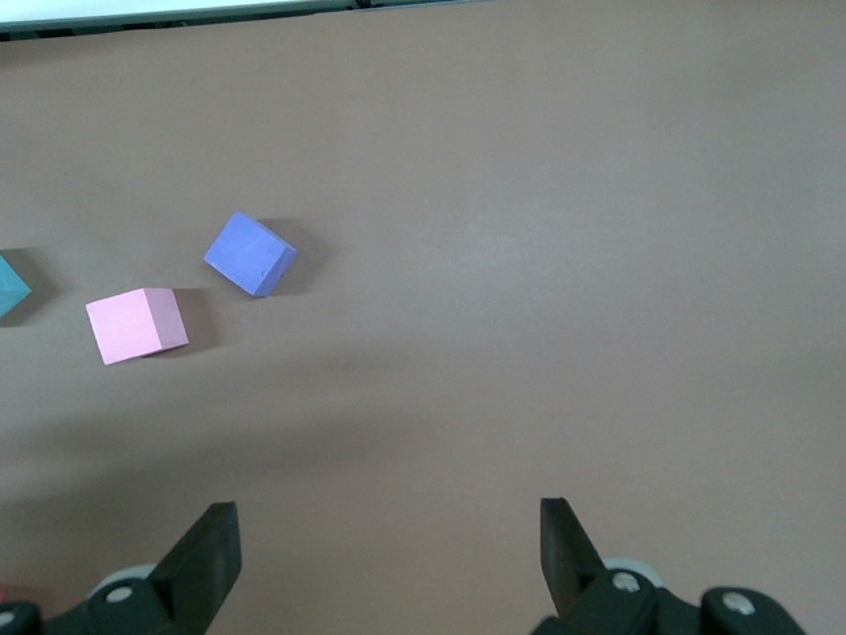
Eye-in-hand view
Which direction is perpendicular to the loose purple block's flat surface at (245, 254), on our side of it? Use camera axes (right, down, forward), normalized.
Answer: x=0.01, y=0.09, z=-1.00
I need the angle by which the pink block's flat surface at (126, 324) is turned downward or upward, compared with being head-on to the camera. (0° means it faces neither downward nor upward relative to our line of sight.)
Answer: 5 deg down
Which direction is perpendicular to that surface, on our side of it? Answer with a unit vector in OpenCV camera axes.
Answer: x=-0.02, y=0.06, z=-1.00
